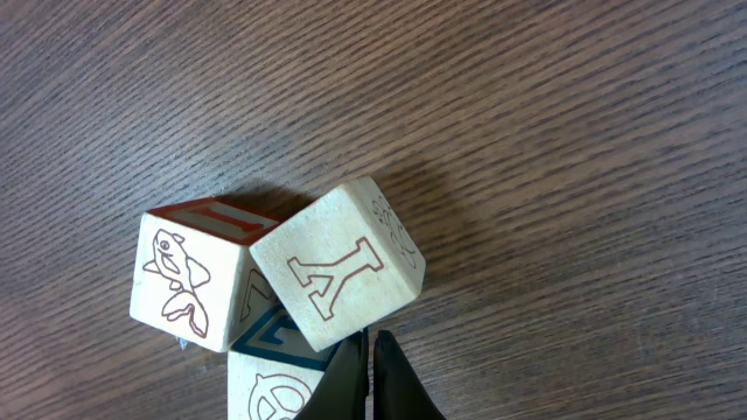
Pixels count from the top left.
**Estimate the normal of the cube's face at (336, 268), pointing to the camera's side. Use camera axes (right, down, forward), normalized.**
(-0.18, 0.17, -0.97)

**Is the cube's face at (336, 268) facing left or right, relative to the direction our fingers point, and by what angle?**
Left by 11 deg.

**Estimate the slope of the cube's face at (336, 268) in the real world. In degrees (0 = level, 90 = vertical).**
1 deg.

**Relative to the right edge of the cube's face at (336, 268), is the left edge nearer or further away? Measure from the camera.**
Further away.

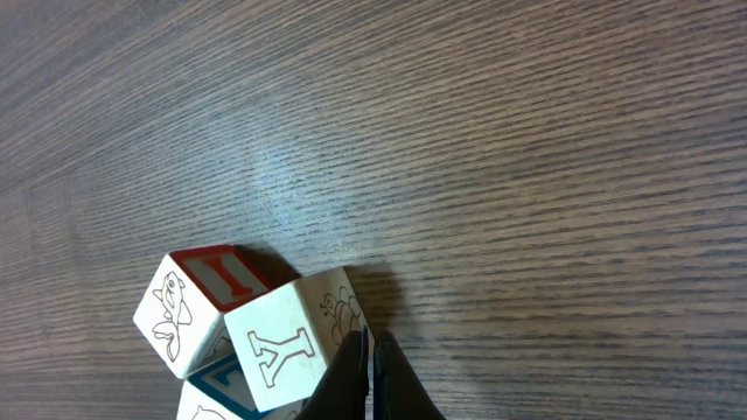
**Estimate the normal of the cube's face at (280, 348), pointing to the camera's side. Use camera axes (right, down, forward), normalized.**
(-0.38, 0.03, -0.92)

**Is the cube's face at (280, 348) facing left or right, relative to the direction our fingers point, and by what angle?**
Left by 24 deg.

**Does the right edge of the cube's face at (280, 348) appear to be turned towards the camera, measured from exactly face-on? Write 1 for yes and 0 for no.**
1

